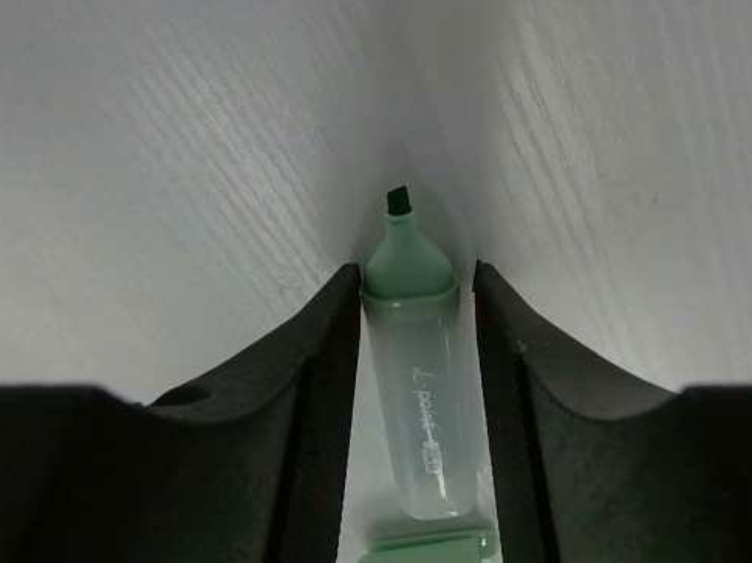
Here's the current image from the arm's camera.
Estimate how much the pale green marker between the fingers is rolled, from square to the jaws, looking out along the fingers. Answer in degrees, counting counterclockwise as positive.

6

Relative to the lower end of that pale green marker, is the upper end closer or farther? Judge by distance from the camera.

closer

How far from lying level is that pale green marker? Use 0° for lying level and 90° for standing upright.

6 degrees

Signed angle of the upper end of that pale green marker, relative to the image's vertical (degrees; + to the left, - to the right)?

7

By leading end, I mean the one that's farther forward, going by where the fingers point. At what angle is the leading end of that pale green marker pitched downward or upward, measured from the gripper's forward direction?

up by 60 degrees

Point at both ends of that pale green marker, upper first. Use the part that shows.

(397, 188) and (436, 519)

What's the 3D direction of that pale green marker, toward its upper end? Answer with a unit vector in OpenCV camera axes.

x=-0.13, y=-0.88, z=-0.46

